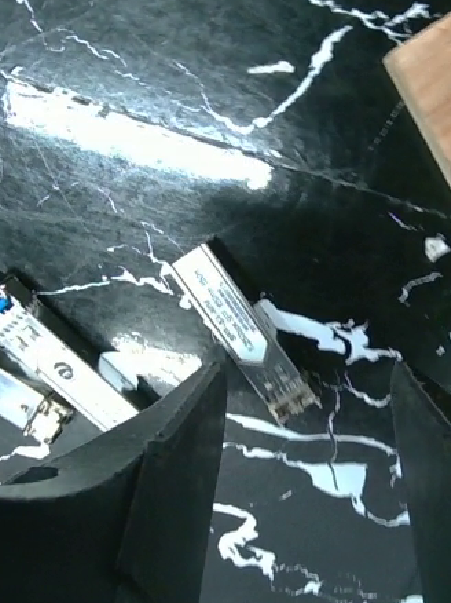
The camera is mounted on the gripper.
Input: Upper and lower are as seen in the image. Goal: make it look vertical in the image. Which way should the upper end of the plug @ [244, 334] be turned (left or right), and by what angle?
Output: turn it 36° right
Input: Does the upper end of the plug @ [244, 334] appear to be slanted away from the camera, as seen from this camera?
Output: no
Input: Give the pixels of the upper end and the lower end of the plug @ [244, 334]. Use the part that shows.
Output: [185, 254] and [302, 413]
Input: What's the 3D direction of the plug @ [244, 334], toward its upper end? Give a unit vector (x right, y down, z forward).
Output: [-0.58, -0.81, -0.09]
